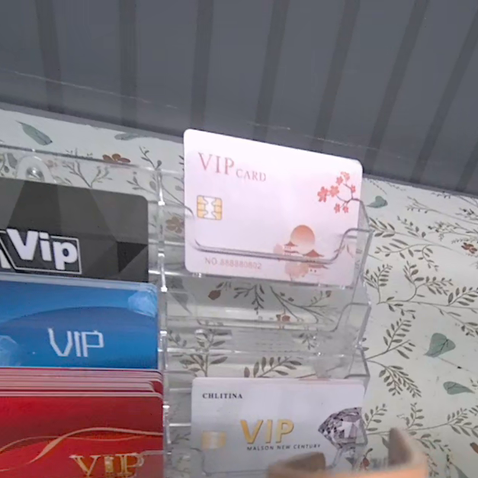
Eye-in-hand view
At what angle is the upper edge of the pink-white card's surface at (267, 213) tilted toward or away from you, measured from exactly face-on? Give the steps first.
Normal (right, down, forward): [0.20, -0.04, -0.98]
Result: Away by 4 degrees.

